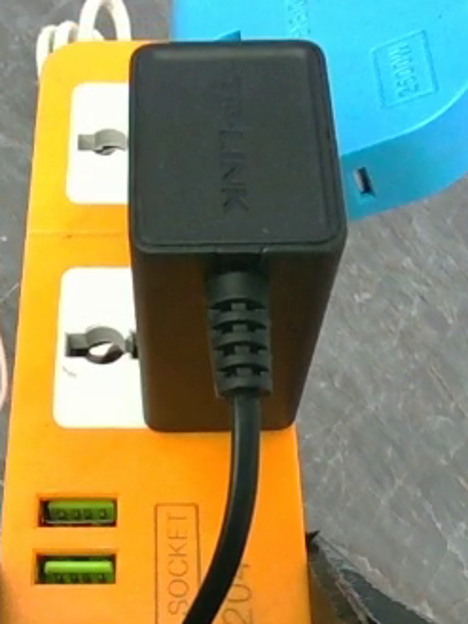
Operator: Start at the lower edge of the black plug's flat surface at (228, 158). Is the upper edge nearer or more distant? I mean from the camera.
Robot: More distant
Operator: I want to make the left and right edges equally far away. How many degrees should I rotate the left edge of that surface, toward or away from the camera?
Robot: Turn it 1° away from the camera
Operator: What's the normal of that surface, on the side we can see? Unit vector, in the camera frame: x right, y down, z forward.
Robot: (0.03, -0.52, -0.85)
